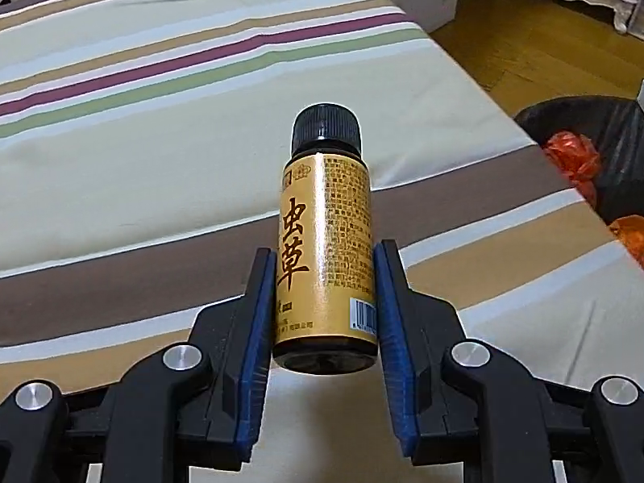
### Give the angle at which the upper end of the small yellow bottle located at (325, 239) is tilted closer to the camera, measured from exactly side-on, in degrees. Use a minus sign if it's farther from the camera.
-32

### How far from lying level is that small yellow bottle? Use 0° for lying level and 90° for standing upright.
5°

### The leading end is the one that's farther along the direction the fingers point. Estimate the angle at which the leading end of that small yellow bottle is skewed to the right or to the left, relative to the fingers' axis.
1° left

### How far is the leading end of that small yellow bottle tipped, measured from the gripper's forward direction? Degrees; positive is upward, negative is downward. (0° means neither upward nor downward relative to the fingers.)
34

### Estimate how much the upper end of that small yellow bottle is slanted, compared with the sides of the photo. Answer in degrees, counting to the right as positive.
-1

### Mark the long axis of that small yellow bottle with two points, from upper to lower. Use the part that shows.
(322, 104) and (329, 374)

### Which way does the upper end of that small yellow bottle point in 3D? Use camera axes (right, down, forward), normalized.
[-0.02, -0.87, 0.49]

